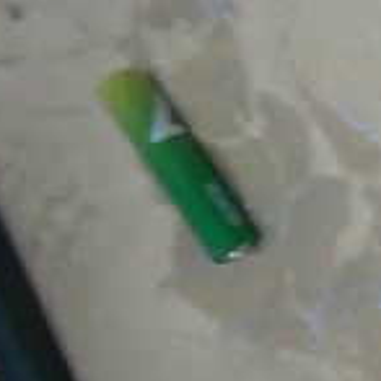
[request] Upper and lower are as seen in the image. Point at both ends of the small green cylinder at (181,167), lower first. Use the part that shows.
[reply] (242,254) and (116,73)
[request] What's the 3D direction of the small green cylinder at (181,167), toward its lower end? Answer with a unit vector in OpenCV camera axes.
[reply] [0.50, 0.81, -0.30]
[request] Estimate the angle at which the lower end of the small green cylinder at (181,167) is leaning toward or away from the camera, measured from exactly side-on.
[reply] 19 degrees toward
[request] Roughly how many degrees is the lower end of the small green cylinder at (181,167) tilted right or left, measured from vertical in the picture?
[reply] 35 degrees right
